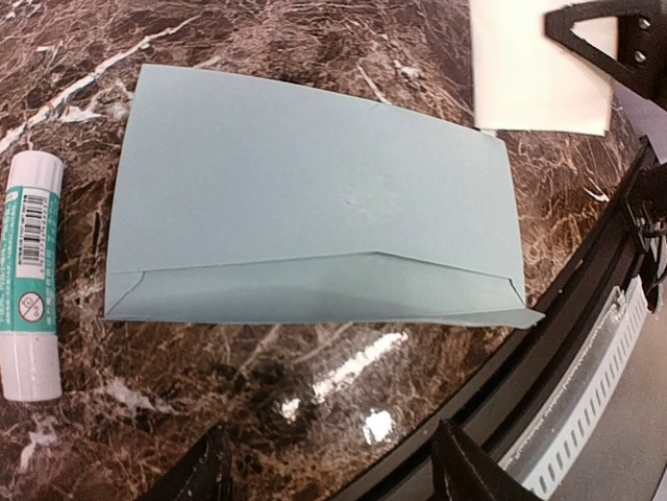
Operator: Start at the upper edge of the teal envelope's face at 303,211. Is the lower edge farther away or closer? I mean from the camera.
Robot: Closer
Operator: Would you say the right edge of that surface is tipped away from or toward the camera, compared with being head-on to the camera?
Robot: Away from the camera
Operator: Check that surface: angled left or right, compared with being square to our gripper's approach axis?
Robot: Right
